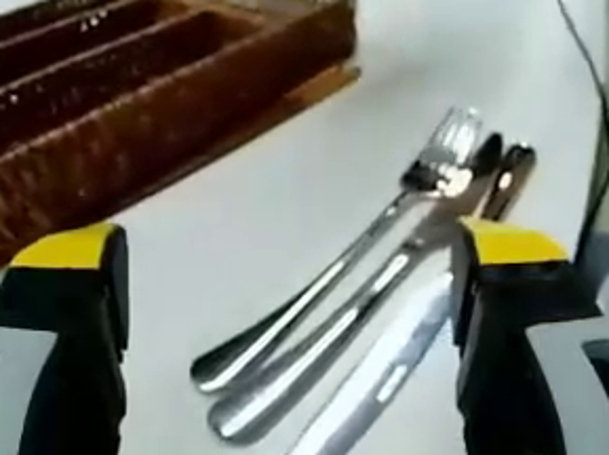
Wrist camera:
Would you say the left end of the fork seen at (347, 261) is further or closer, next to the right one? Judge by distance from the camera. Closer.
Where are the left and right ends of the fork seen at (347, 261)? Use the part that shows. (197, 386) and (479, 114)
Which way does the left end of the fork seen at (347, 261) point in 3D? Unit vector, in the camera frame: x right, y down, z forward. [-0.66, 0.56, -0.49]
